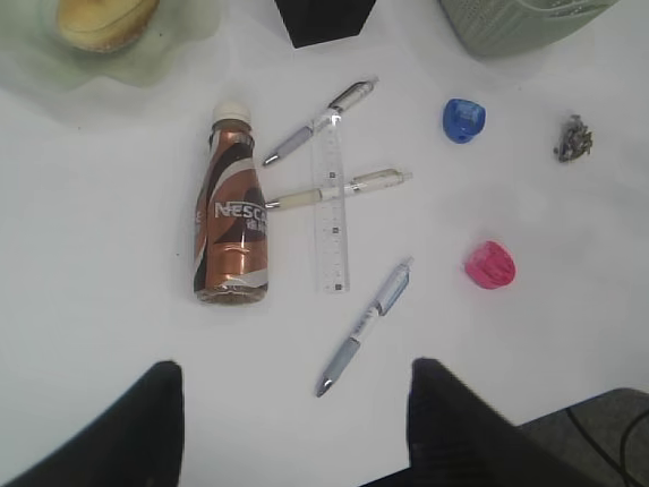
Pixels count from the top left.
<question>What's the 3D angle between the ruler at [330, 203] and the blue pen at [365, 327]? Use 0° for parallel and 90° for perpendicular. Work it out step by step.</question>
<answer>Ends: upper [324, 110]; lower [335, 293]
Axis, lower to upper (right, down, forward): (-0.05, -0.96, 0.26)
Other ends: upper [413, 259]; lower [316, 395]
Other axis, lower to upper: (0.57, -0.71, 0.40)
Result: 40°</answer>
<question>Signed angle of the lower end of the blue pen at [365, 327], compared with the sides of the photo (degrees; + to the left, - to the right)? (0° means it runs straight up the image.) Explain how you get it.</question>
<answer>Ends: lower [316, 395]; upper [413, 259]
Result: 36</answer>
